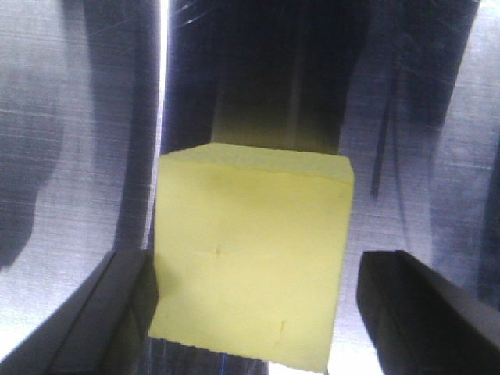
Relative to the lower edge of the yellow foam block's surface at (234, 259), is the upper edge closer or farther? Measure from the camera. Closer.
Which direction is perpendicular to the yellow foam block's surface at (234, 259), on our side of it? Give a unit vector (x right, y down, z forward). [-0.07, 0.15, -0.99]
